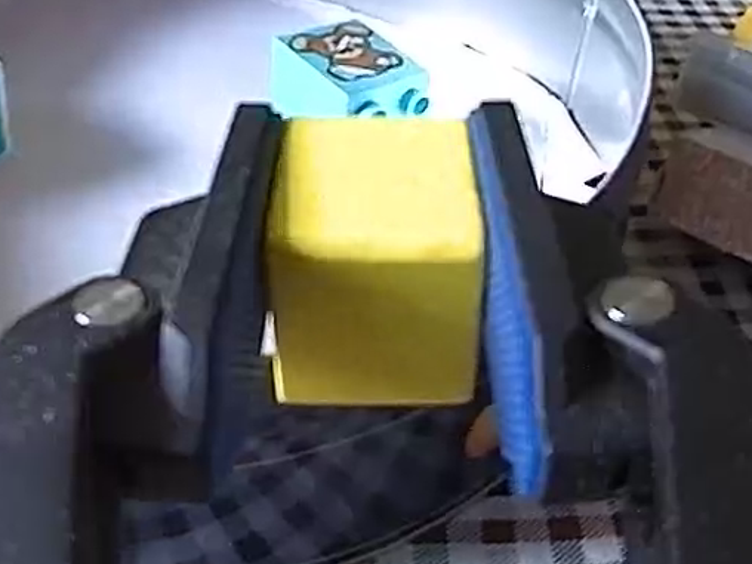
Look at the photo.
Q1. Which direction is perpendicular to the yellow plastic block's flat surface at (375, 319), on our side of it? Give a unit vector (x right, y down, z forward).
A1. [-0.05, 0.73, -0.68]

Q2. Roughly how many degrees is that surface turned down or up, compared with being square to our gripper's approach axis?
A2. Down by 8 degrees

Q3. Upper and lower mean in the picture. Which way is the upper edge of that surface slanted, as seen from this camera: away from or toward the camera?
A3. Toward the camera

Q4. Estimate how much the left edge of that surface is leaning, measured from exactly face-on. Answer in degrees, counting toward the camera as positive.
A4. -5

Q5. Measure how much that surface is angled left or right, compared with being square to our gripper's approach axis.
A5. Left by 4 degrees

